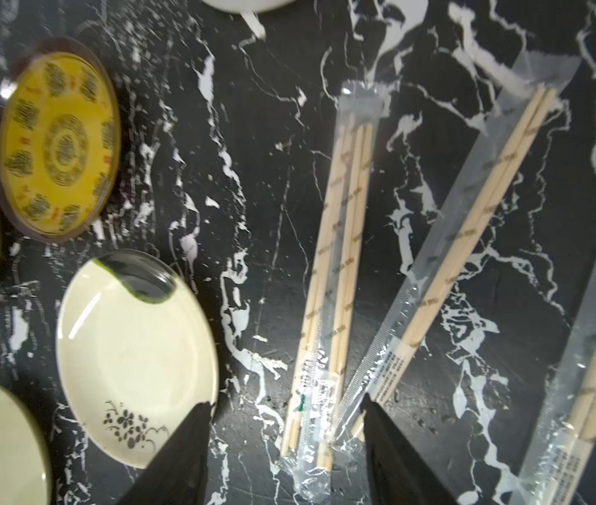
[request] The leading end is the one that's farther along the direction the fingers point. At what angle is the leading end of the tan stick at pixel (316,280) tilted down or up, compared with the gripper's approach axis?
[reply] Up by 70°
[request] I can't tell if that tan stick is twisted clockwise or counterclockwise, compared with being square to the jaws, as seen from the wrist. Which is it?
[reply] Clockwise
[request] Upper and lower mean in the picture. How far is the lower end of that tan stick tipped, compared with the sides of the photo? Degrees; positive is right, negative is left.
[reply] -11
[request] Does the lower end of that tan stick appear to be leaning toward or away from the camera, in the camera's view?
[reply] Away
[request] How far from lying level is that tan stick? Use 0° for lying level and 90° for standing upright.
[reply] 1°
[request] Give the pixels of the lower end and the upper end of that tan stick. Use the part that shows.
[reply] (281,456) and (347,115)
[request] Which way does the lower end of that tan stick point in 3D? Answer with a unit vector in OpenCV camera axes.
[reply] x=-0.19, y=0.98, z=0.09
